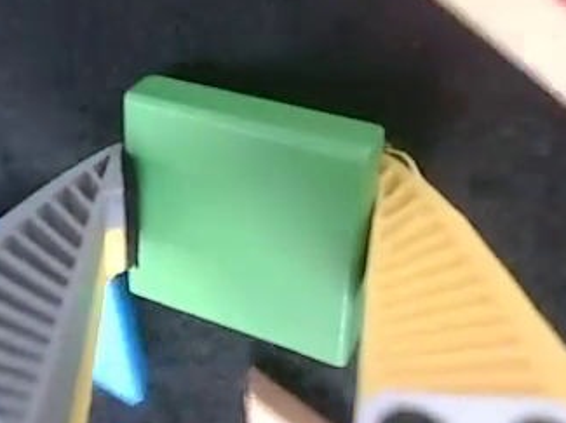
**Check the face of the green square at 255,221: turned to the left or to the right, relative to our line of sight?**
To the left.

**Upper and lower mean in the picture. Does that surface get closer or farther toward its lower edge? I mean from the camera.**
Farther.

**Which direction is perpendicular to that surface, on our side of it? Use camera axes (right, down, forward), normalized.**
x=-0.26, y=0.55, z=-0.79

